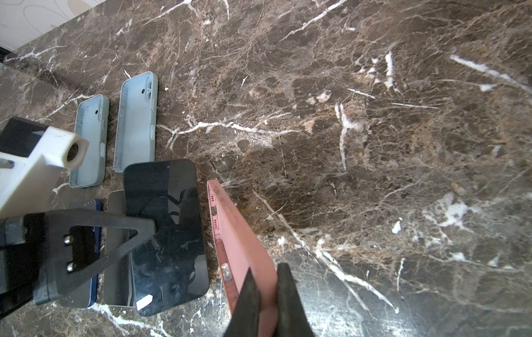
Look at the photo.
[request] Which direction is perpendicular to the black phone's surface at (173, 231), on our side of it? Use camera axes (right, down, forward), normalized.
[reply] x=0.29, y=-0.15, z=-0.95
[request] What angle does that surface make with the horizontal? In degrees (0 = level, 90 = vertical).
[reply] 35°.
